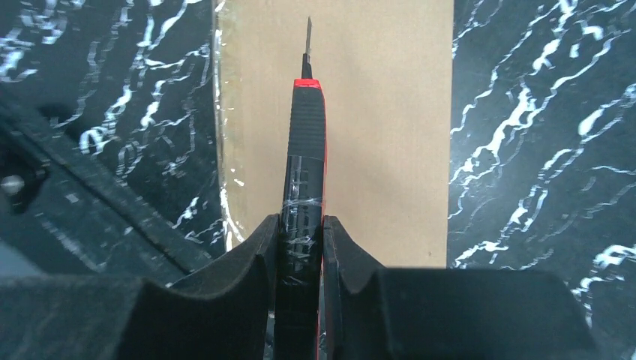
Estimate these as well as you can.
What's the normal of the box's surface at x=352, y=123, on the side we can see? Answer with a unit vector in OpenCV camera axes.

[-0.13, 0.11, -0.99]

